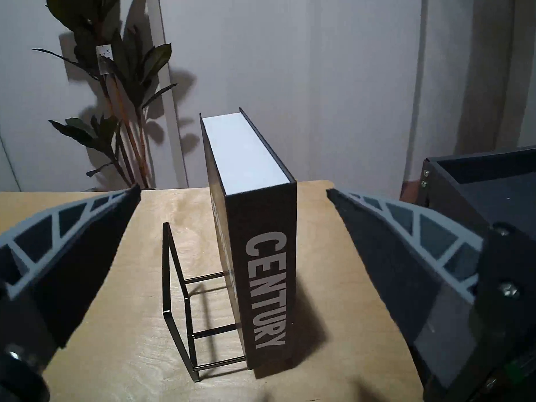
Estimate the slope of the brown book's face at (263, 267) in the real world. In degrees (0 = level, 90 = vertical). 90 deg
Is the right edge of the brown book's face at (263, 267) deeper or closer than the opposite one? deeper
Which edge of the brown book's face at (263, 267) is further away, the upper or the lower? lower
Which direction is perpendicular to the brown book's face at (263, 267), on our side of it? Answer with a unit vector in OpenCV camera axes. [0.30, 0.58, -0.76]
